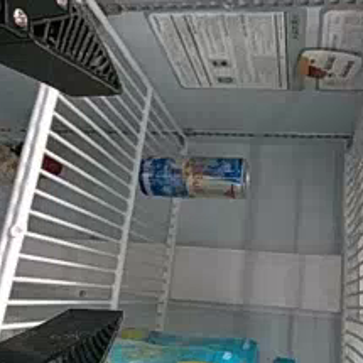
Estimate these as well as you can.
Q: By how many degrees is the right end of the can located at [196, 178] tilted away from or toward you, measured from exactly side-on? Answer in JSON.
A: {"direction": "toward", "degrees": 16}
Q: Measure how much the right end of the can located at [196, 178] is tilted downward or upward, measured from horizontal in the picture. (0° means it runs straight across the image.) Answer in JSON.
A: {"direction": "down", "degrees": 1}
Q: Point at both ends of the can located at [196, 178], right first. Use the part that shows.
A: [249, 179] and [141, 177]
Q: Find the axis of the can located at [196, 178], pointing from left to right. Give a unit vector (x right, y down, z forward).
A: [0.95, 0.02, -0.31]
